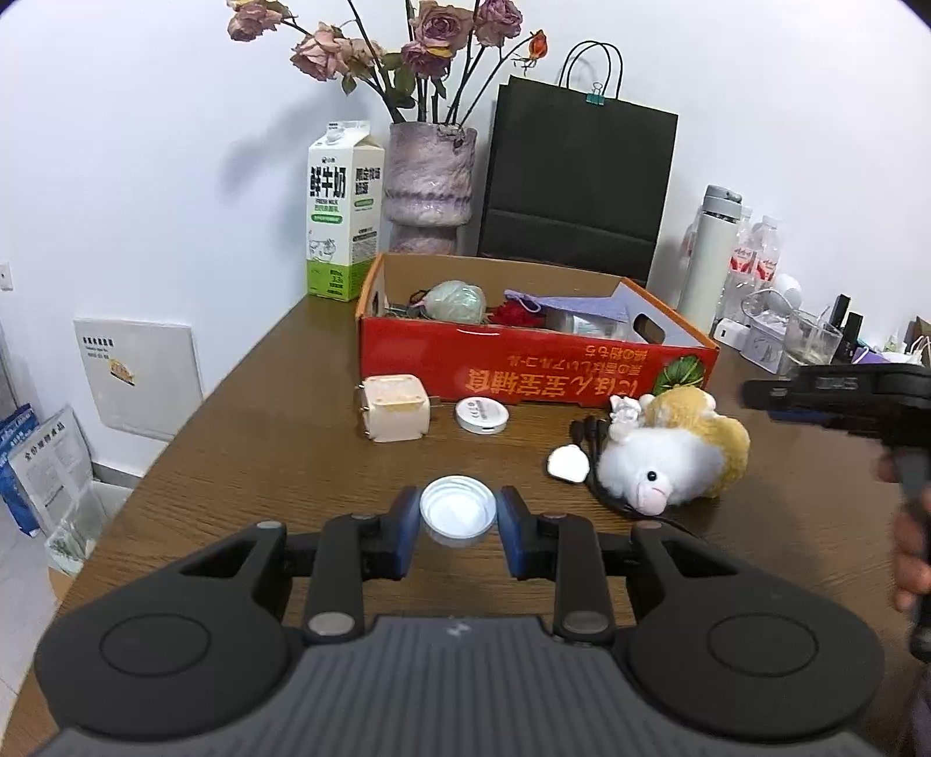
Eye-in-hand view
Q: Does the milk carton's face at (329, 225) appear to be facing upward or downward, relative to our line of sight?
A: Down
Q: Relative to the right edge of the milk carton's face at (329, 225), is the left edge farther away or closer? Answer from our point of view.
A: Farther away
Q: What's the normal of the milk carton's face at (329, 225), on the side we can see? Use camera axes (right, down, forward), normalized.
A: [-0.36, 0.41, -0.84]
